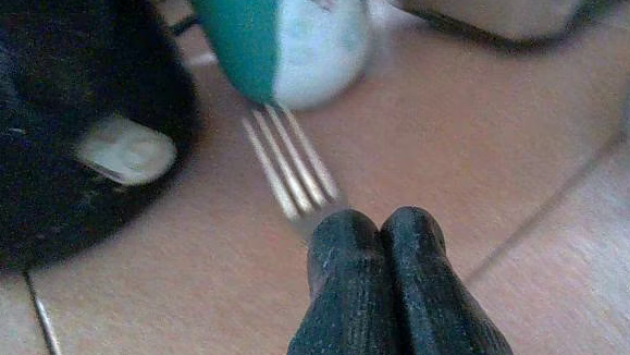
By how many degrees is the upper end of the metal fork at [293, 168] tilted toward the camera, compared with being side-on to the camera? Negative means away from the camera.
-46
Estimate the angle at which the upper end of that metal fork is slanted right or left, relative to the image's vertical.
left by 29°
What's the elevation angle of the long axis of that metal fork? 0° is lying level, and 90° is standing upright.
2°
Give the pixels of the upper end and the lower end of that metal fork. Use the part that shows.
[259, 106] and [326, 227]
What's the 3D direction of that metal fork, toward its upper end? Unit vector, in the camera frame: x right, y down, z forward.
[-0.37, -0.64, 0.67]
